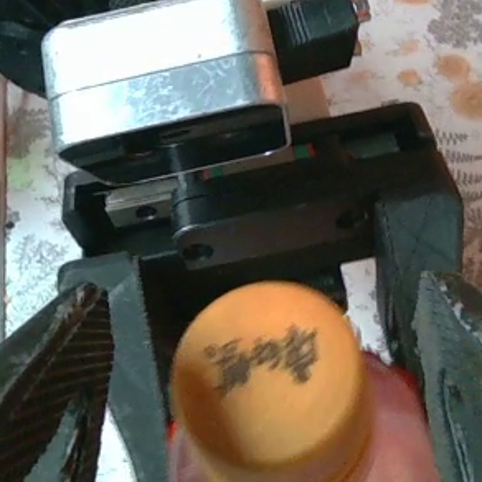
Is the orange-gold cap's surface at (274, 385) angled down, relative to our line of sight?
no
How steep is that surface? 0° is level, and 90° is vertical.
4°
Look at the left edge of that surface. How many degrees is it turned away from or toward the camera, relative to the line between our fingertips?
6° away
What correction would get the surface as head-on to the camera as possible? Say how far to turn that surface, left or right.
turn it 6° right
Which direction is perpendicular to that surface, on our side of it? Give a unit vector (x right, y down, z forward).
x=-0.14, y=-0.44, z=-0.89
